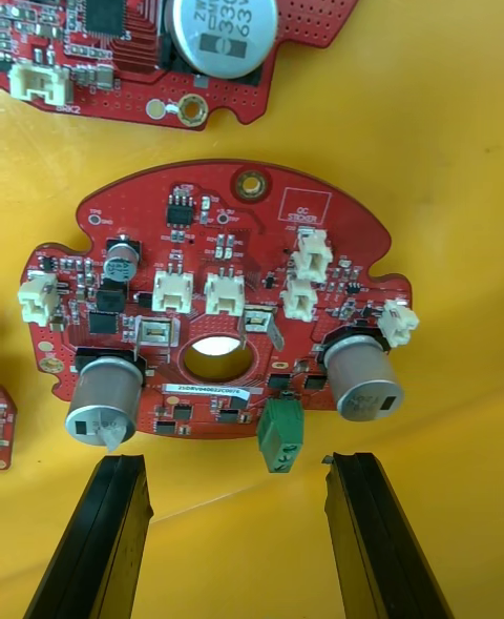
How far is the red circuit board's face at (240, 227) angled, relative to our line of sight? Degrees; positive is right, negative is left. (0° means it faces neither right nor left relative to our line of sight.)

6

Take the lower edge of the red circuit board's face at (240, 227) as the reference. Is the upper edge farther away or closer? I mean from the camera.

closer

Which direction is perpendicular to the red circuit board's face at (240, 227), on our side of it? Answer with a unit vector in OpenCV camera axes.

x=0.11, y=0.67, z=-0.74

